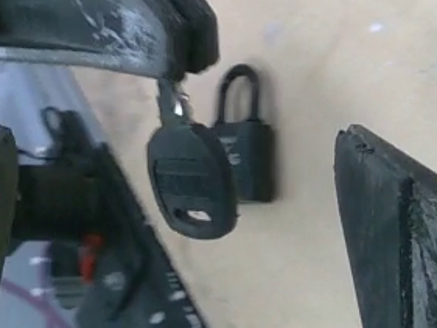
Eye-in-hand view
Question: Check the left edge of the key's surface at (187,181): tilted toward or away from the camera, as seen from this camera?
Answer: Away

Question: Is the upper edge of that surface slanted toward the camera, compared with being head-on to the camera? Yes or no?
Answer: Yes

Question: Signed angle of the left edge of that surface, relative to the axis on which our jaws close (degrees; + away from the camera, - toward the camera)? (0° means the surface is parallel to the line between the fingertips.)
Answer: 33

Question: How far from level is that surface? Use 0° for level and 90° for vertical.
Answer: 30 deg

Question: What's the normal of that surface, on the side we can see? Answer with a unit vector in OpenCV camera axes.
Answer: x=-0.50, y=0.32, z=-0.80

